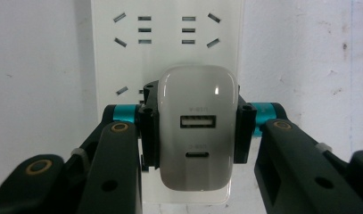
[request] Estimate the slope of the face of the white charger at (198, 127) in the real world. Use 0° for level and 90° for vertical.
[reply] 1 degree
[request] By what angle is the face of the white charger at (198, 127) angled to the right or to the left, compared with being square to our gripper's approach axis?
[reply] 1 degree left
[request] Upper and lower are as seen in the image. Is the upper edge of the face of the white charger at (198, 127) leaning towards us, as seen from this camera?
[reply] yes
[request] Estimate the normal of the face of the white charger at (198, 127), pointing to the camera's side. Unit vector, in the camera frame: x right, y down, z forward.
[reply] x=0.03, y=0.19, z=-0.98
